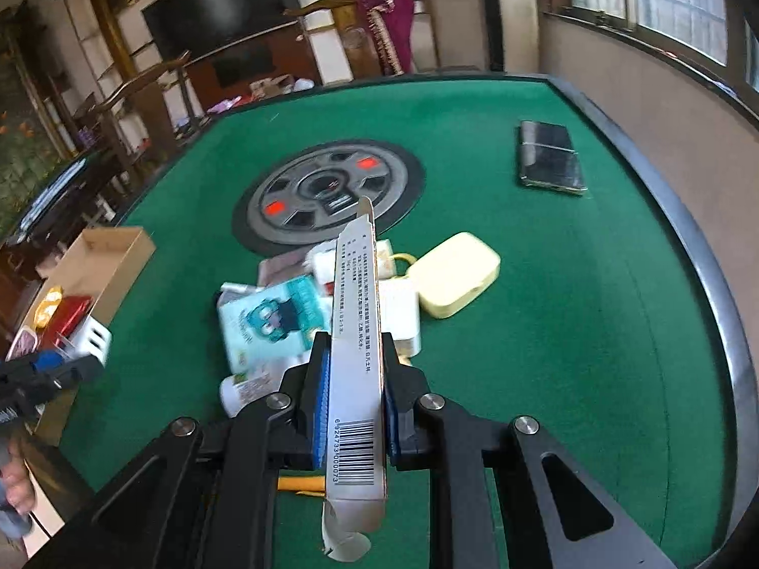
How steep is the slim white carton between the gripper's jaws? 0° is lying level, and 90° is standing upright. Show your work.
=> Ends: upper [356, 199]; lower [356, 532]
Axis, lower to upper (right, down, forward): (-0.06, -0.72, 0.69)
Up: (-0.15, -0.60, -0.79)
Result: 6°.
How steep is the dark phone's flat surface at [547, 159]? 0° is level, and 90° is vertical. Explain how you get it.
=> Normal (right, down, forward): (-0.15, -0.60, -0.79)
Up: (-0.15, -0.60, -0.79)
Result: 0°.
